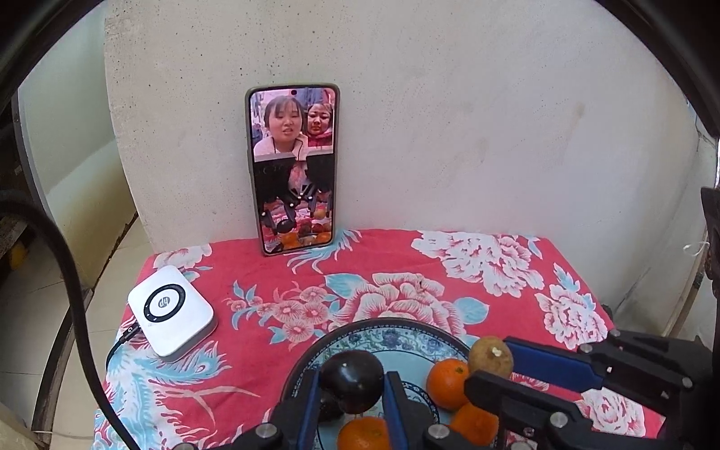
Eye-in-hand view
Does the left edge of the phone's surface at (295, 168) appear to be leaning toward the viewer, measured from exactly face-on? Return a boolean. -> true
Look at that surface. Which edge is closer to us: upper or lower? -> the upper edge
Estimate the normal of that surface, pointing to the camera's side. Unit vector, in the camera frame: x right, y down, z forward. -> (0.39, 0.45, -0.80)
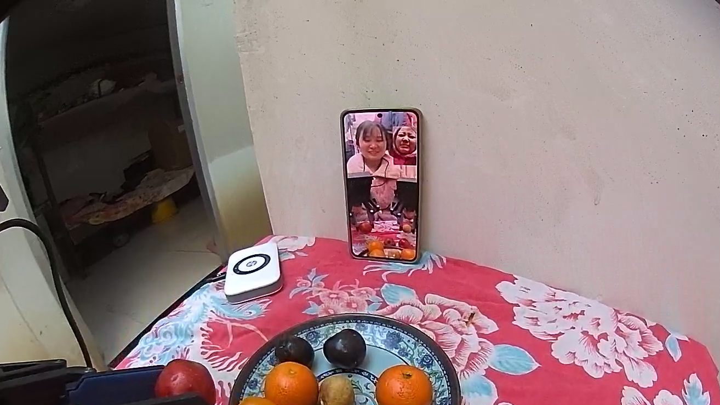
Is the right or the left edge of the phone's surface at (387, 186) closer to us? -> the right edge
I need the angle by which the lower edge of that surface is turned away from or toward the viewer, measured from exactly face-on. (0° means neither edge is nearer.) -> 12° away from the viewer
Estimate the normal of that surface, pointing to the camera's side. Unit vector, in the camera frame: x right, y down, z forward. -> (-0.28, 0.25, -0.93)
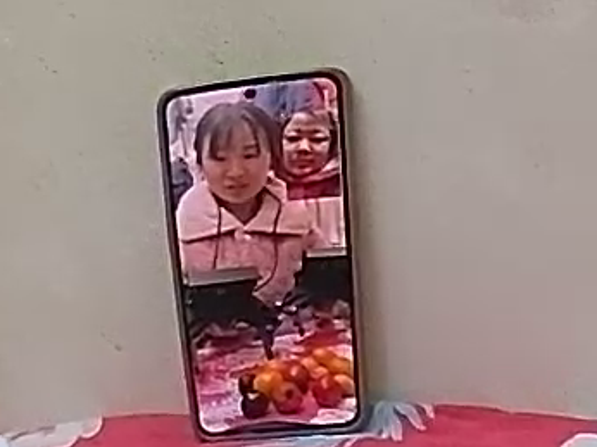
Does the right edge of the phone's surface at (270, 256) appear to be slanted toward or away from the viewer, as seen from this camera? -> toward the viewer
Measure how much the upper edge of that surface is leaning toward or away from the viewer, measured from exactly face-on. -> 6° toward the viewer
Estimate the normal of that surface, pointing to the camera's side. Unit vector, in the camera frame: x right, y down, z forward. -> (-0.19, 0.06, -0.98)
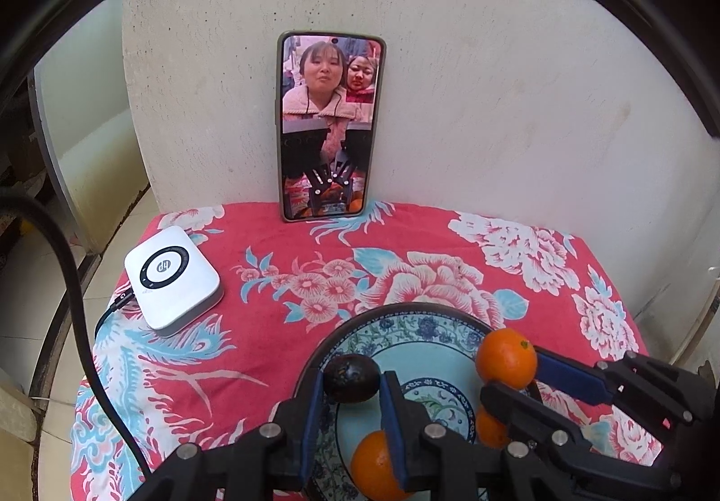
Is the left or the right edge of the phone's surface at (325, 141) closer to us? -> the left edge
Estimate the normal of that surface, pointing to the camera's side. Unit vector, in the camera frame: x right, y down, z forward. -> (0.31, 0.59, -0.74)
